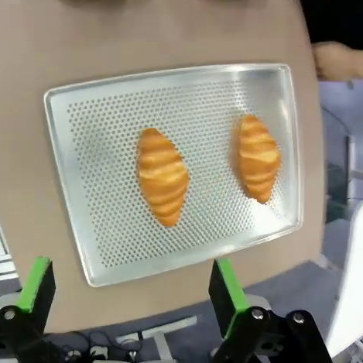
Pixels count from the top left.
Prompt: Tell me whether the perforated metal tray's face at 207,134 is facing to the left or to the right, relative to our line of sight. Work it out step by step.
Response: Normal (right, down, forward): x=0.32, y=0.19, z=-0.93
Result: right

